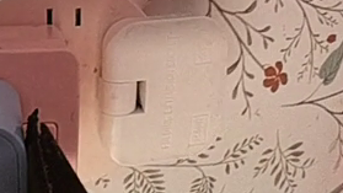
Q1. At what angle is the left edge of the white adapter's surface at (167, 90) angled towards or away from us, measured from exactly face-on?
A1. 19 degrees towards us.

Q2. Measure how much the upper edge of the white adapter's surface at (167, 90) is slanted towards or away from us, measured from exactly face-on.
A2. 18 degrees towards us.

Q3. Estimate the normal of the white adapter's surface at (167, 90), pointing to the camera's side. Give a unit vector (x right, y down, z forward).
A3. [0.31, 0.30, -0.90]

